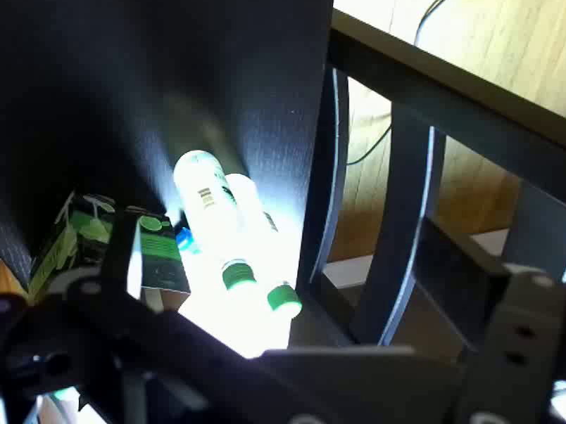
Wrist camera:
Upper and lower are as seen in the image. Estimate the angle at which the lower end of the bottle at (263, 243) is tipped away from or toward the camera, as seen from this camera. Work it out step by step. Ends: lower (288, 319); upper (239, 171)
Axis, upper to lower (right, down, forward): x=0.27, y=0.72, z=-0.64
Result: Toward by 38°
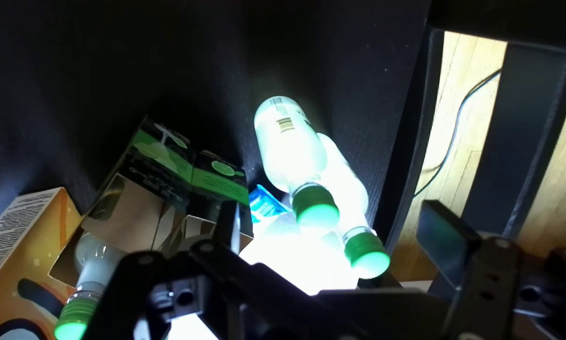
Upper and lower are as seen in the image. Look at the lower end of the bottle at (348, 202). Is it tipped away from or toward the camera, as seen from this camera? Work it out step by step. Ends: lower (372, 278); upper (325, 131)
Axis, upper to lower (right, down, forward): x=0.06, y=0.60, z=-0.80
Result: Toward
